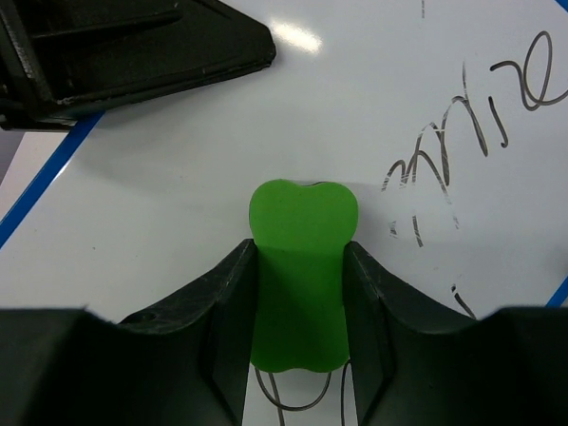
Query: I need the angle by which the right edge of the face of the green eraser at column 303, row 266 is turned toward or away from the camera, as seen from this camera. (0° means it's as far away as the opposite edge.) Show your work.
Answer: Normal (right, down, forward): (0.00, -0.01, -1.00)
Result: 3° away
